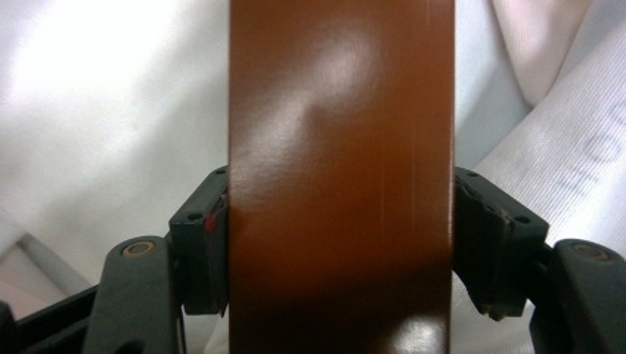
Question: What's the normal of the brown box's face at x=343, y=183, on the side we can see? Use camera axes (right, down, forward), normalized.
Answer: x=-0.03, y=0.03, z=-1.00

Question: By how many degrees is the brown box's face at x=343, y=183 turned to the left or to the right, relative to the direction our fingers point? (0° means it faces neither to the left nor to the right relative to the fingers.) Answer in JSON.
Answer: {"direction": "left", "degrees": 2}

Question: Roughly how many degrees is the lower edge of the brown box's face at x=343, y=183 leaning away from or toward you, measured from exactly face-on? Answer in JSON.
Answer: {"direction": "away", "degrees": 3}

